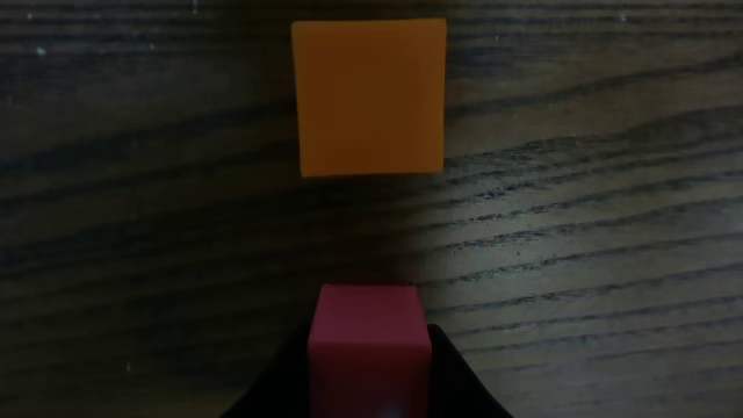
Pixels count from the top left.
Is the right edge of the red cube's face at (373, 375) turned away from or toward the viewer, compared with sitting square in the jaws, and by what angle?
4 deg away

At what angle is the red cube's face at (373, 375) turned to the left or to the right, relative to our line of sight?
2 deg right

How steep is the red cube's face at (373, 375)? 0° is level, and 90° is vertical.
5 deg

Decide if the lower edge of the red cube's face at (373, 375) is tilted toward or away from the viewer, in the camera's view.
Away

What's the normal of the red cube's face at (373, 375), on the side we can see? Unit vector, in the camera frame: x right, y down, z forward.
[0.03, 0.17, -0.98]

